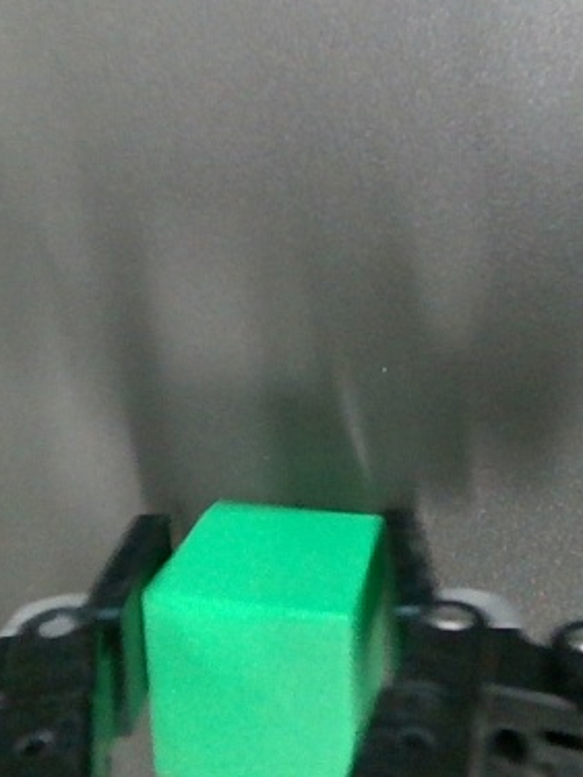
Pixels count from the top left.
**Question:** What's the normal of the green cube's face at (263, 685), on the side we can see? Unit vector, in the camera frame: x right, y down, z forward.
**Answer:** (-0.21, 0.23, -0.95)

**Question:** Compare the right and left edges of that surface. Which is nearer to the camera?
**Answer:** Right

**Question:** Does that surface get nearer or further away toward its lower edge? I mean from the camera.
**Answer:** Further away

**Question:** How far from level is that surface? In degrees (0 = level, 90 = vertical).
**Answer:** 7°

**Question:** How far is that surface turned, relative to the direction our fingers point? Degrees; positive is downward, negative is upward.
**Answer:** 1

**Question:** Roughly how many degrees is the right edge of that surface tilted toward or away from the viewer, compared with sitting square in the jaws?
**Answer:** 10° toward

